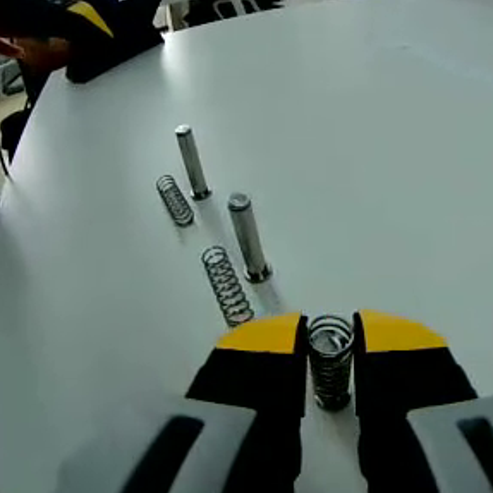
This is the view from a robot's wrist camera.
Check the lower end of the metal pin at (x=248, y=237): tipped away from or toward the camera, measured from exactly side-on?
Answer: Away from the camera
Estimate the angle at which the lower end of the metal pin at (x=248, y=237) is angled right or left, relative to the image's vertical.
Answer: Right by 15°
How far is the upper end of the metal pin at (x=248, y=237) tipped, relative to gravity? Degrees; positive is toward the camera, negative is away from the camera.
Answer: 0
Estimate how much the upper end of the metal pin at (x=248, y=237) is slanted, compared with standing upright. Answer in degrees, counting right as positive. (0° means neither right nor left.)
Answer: 0
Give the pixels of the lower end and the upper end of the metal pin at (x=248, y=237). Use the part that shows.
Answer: (x=261, y=281) and (x=236, y=192)
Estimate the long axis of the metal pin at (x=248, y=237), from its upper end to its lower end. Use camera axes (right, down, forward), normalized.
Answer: x=0.18, y=0.66, z=0.73
